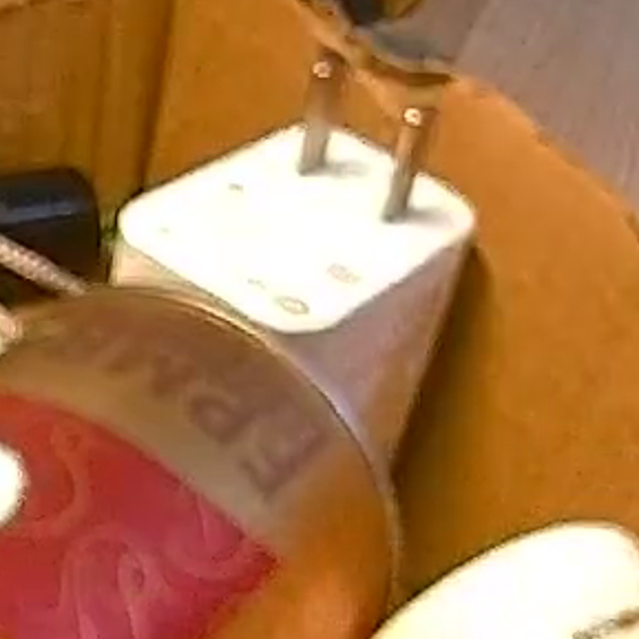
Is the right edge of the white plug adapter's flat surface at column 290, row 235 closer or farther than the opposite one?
farther
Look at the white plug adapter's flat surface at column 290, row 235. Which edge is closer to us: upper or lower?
lower
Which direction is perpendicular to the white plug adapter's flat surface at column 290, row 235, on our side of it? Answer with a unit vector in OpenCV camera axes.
x=0.27, y=-0.79, z=-0.55
